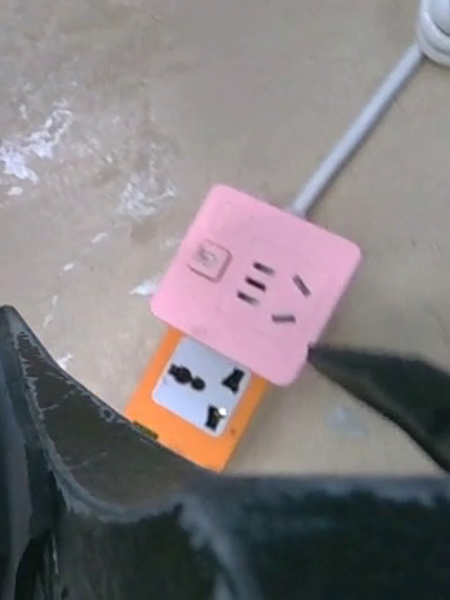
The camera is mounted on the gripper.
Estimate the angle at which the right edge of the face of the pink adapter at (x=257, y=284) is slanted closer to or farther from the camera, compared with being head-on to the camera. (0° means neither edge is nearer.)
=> closer by 3 deg
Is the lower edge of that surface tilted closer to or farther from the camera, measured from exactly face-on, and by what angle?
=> closer by 4 deg
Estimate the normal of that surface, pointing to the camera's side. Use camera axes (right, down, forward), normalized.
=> x=-0.09, y=-0.05, z=-0.99
